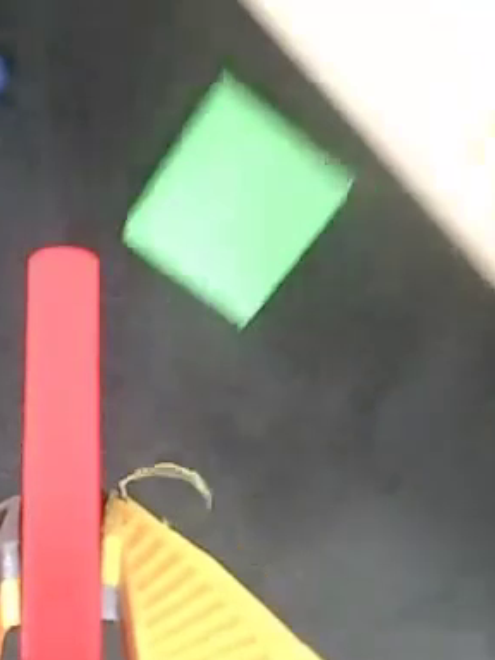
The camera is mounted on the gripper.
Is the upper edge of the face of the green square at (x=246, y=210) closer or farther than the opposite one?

Closer

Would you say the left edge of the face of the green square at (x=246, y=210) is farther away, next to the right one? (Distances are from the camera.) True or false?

False

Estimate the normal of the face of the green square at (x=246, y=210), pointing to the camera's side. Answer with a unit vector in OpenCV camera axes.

x=0.19, y=0.37, z=-0.91

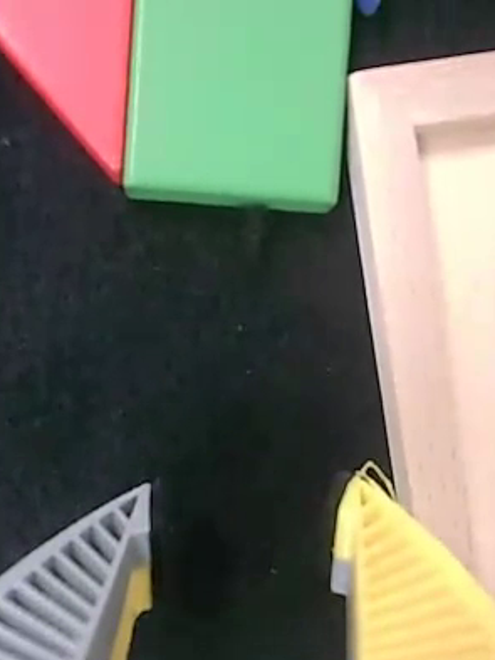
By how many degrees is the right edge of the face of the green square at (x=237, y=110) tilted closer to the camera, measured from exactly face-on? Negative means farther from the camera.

-6

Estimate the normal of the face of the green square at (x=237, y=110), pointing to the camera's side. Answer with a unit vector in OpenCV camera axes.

x=0.12, y=0.00, z=-0.99

